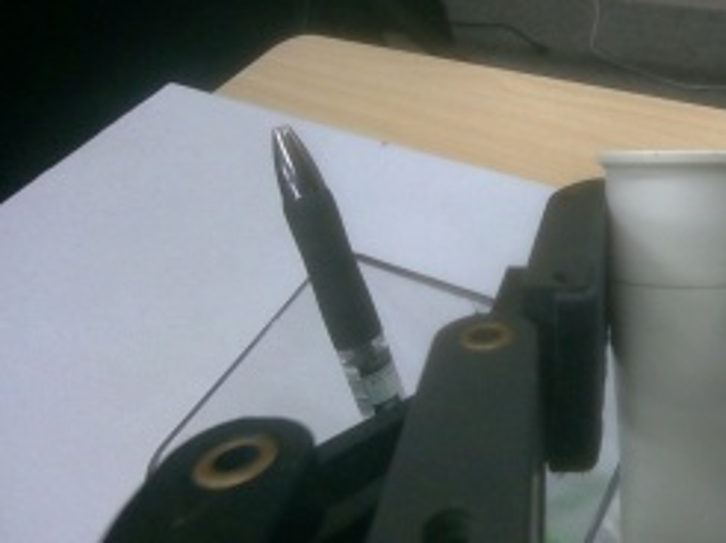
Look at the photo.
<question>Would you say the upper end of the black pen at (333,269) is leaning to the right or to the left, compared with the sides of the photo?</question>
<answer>To the left.</answer>
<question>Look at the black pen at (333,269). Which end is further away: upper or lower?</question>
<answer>The lower end.</answer>
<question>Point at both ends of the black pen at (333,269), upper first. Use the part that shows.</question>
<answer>(282,127) and (384,410)</answer>
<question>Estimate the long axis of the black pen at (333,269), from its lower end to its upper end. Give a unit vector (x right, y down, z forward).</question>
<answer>(-0.31, -0.91, -0.28)</answer>
